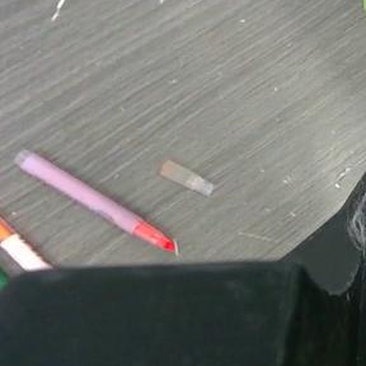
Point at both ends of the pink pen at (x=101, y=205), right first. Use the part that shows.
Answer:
(x=176, y=249) and (x=17, y=155)
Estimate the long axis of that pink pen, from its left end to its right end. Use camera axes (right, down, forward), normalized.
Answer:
[0.82, 0.55, -0.16]
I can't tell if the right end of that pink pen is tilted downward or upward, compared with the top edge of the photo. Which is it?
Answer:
Down.
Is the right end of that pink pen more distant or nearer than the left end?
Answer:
Nearer.
